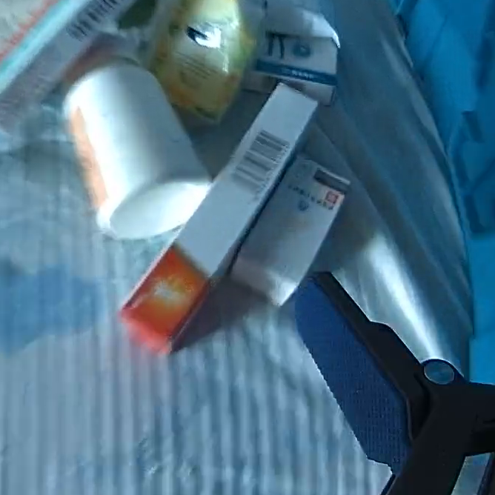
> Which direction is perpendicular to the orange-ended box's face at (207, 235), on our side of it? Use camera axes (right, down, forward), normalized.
x=0.18, y=-0.33, z=-0.93
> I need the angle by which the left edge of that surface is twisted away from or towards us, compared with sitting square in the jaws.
away from us by 6°
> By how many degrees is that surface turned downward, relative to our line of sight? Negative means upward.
-21
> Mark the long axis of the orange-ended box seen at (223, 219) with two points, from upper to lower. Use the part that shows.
(300, 92) and (138, 341)
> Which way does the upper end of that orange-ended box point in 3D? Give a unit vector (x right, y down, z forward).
x=0.49, y=-0.79, z=0.37
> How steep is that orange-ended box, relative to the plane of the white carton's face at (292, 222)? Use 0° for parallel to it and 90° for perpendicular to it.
0°
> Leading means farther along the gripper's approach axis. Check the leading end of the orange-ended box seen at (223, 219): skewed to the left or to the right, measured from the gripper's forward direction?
to the right
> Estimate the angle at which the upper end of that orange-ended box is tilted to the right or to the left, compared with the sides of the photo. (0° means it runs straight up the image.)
to the right by 33°
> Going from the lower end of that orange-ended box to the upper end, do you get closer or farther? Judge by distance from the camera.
farther
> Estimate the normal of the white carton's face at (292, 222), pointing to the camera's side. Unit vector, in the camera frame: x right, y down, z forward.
x=0.31, y=-0.23, z=-0.92
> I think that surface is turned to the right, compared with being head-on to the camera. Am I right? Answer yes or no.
yes
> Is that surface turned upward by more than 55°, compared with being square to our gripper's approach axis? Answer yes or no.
no
